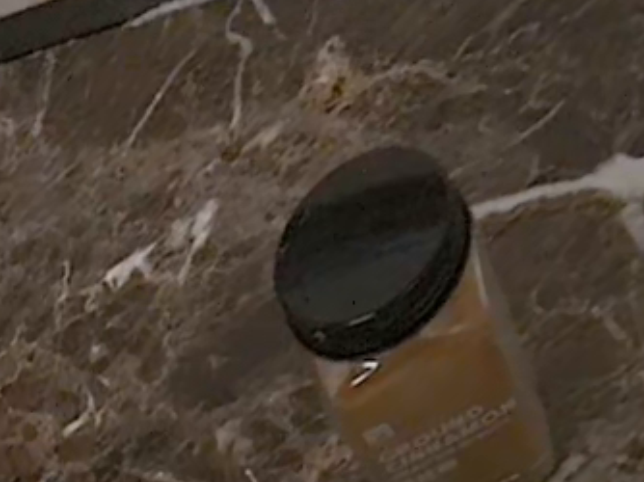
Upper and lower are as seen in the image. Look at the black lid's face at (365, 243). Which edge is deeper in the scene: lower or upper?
The upper edge.

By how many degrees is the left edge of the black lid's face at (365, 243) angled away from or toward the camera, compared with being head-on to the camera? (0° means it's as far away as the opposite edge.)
24 deg away from the camera.

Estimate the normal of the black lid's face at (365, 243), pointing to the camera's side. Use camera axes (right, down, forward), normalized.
x=-0.37, y=-0.50, z=-0.78

